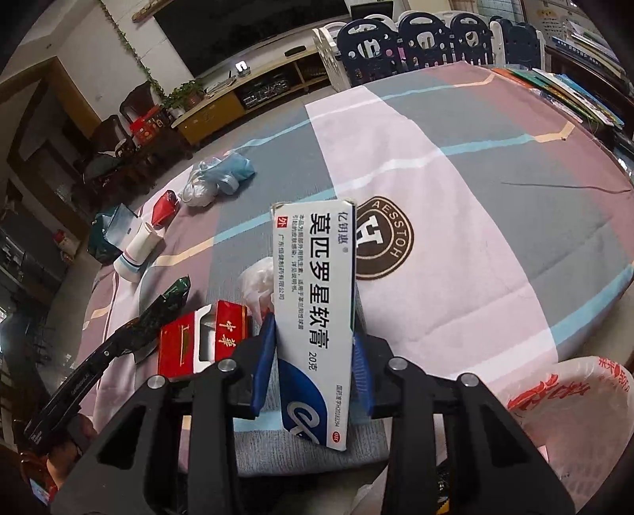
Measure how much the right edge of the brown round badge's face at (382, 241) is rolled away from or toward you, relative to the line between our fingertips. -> 19° toward
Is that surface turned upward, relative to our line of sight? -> yep
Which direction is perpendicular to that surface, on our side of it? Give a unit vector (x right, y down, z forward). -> (-0.31, -0.51, -0.81)
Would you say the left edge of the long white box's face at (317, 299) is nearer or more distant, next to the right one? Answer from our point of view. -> more distant
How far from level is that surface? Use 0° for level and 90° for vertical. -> 35°
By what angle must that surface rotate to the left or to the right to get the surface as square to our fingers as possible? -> turn it 30° right
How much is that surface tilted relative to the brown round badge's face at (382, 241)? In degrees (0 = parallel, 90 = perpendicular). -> 34°
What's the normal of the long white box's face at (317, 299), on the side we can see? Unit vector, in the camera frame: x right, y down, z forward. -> (-0.47, 0.06, -0.88)
